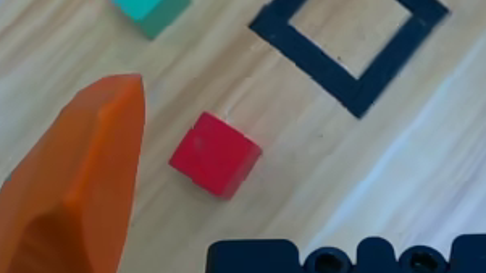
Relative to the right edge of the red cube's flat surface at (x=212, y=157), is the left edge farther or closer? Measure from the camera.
Farther
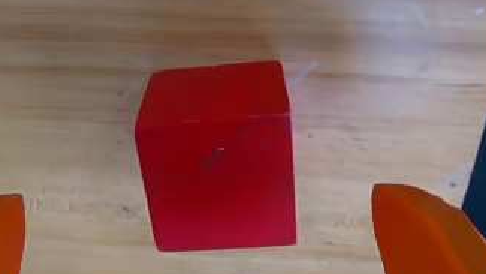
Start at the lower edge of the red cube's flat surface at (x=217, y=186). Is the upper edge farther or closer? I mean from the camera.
Closer
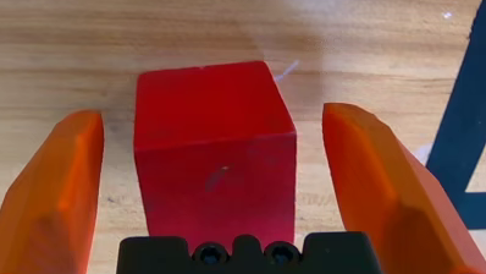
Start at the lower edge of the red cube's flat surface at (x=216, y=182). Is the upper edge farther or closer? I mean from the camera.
Closer
